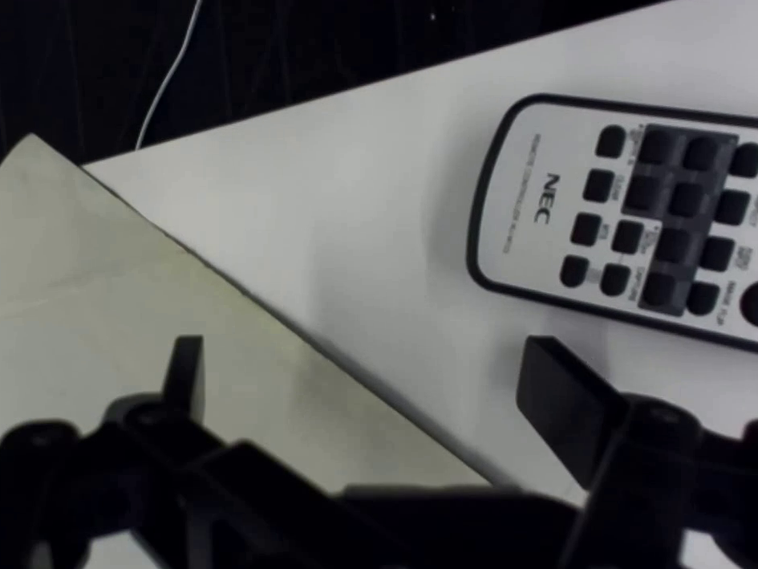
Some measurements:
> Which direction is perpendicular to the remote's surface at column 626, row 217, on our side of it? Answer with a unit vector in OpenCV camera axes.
(-0.18, 0.07, -0.98)
